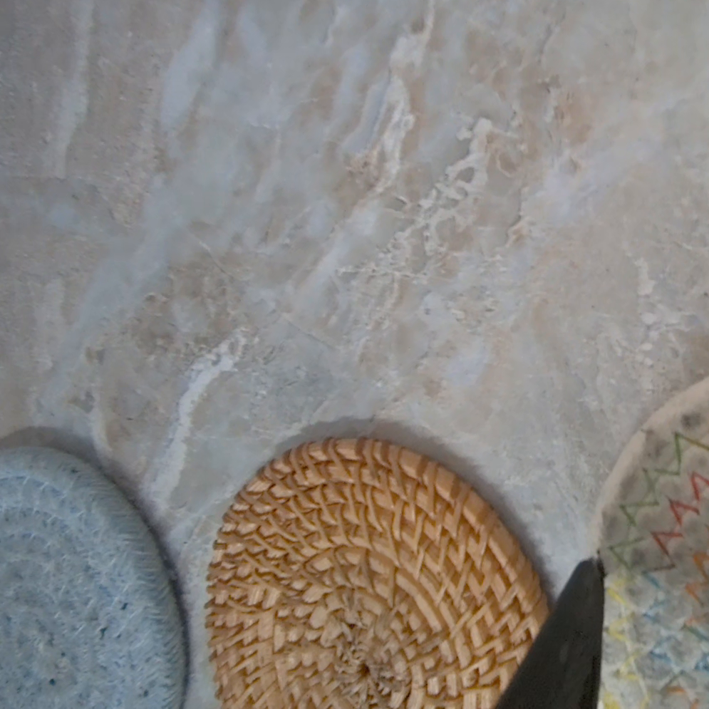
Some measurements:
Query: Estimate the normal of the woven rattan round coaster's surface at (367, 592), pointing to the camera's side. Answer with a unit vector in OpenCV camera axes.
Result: x=-0.73, y=0.10, z=-0.67
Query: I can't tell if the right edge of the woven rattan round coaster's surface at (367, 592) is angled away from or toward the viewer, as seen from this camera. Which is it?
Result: Toward the viewer
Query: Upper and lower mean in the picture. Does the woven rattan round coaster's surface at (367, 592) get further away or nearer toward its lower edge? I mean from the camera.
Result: Further away
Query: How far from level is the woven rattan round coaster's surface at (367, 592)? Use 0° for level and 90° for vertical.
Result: 1 deg
